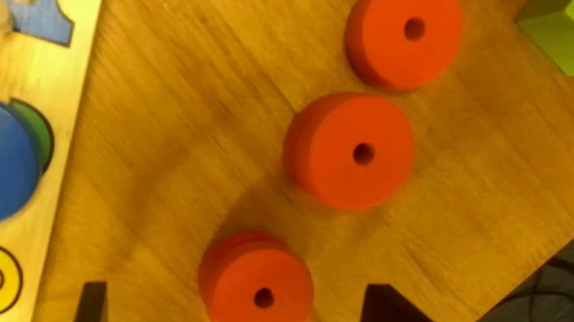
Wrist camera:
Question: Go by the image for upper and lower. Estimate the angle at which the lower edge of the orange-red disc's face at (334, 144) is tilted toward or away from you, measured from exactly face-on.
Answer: 4° away

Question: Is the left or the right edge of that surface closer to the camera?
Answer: left

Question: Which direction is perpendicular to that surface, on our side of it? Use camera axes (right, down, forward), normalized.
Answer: x=0.36, y=0.08, z=-0.93

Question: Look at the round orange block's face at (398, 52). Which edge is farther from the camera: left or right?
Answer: right

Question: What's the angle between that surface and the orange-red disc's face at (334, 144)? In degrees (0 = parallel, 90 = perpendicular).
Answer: 0°

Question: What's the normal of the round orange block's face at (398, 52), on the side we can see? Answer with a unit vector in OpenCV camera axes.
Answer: x=0.36, y=0.08, z=-0.93

